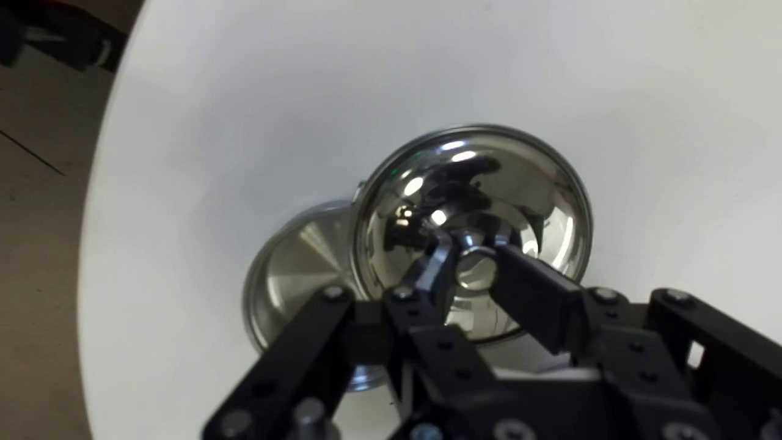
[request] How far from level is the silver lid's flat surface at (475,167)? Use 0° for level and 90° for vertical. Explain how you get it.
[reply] Normal (right, down, forward): x=0.00, y=0.22, z=-0.98
Up: x=0.12, y=0.29, z=-0.95
Result: 8 deg
